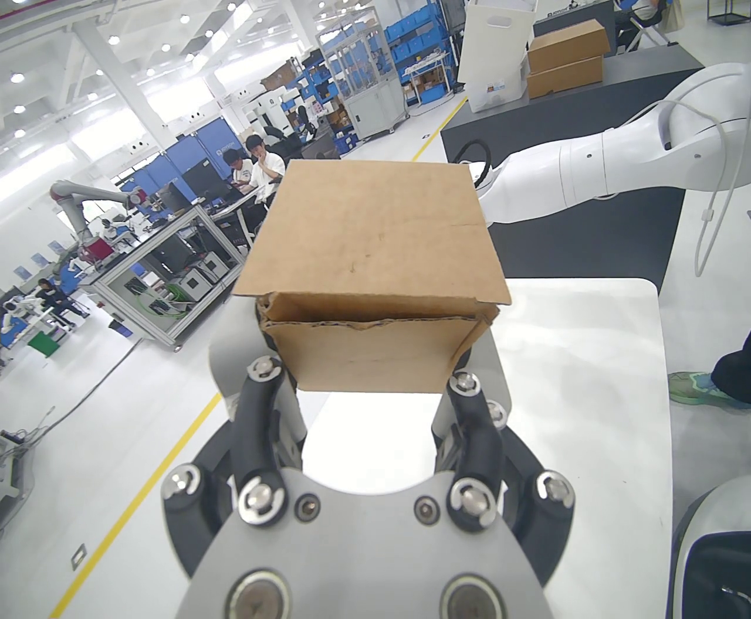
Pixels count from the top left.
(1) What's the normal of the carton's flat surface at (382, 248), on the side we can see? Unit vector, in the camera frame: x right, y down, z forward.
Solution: [0.00, -0.56, -0.83]
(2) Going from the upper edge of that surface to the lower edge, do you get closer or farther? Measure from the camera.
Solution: Closer
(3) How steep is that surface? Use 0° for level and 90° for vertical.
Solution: 29 deg
